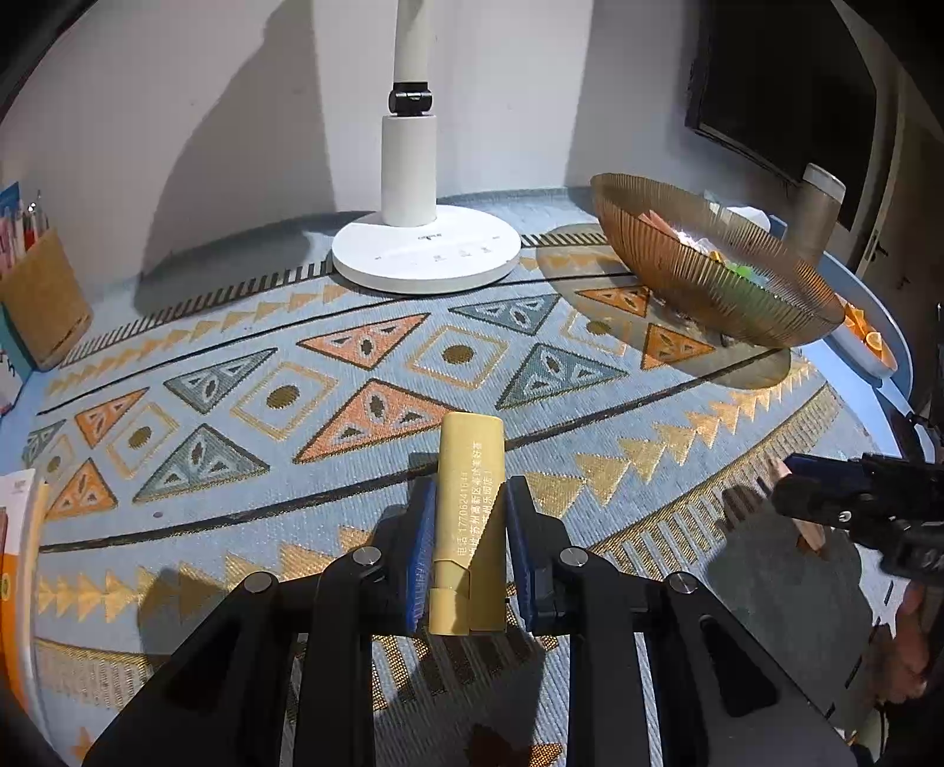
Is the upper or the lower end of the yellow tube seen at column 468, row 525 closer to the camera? the lower end
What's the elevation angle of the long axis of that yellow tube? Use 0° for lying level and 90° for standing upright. 8 degrees
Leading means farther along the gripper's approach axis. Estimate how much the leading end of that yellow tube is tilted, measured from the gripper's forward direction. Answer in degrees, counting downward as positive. -40
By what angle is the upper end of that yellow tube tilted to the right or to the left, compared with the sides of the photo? 2 degrees to the right
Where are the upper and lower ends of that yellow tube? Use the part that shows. column 472, row 412 and column 464, row 636
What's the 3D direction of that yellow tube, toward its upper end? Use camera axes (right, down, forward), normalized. (0.03, -0.80, 0.60)
